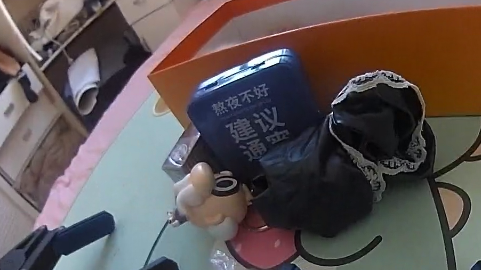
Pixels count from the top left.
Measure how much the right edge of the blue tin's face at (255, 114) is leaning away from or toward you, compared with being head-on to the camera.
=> 6° toward
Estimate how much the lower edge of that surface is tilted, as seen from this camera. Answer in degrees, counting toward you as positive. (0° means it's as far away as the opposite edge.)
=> -28
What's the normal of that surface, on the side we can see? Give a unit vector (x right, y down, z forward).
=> [-0.12, 0.52, -0.85]
